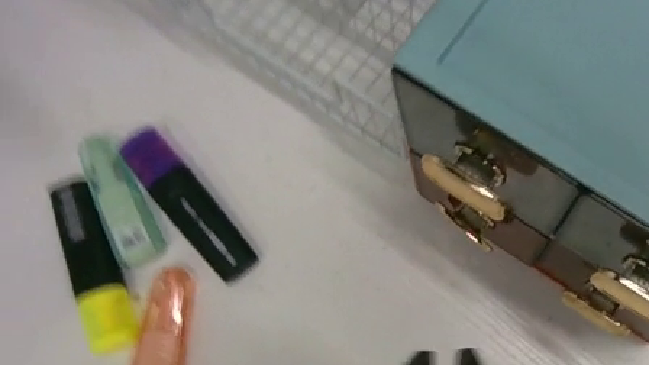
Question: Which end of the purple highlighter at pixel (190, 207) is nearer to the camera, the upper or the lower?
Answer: lower

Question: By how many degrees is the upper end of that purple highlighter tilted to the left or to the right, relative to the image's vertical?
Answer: 39° left

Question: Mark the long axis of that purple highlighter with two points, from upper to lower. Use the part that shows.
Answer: (132, 135) and (243, 273)

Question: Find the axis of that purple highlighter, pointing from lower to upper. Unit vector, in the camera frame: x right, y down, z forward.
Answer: [-0.59, -0.72, 0.36]

